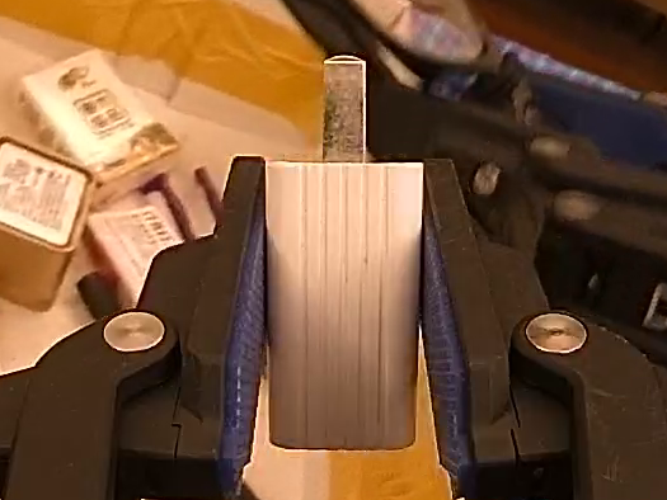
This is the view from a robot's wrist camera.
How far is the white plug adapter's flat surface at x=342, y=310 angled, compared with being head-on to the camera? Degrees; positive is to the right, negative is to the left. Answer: -1
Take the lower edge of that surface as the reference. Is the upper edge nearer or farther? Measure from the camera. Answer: Nearer
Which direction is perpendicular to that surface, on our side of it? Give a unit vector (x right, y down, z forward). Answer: x=-0.02, y=0.24, z=-0.97
